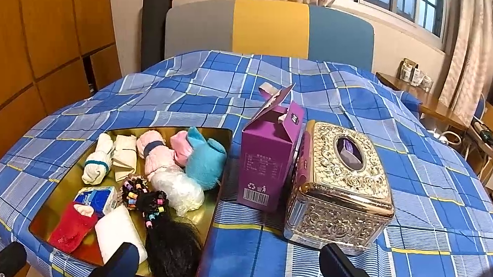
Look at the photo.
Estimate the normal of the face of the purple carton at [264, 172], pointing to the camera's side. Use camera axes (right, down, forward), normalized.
[-0.31, 0.46, -0.83]
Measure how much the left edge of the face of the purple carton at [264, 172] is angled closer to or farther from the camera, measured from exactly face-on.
18° farther
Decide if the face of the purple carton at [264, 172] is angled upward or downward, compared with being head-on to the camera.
down
